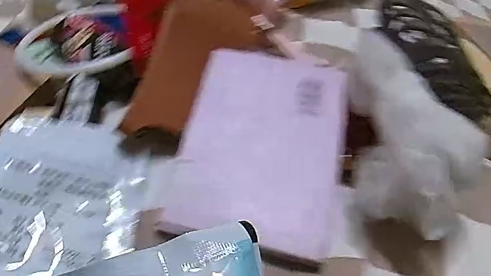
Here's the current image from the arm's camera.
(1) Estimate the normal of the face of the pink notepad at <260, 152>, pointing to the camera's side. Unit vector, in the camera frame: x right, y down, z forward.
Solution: [0.00, -0.56, -0.83]
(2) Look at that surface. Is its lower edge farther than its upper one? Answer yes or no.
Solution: no
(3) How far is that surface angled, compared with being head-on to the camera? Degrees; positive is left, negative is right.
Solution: -2
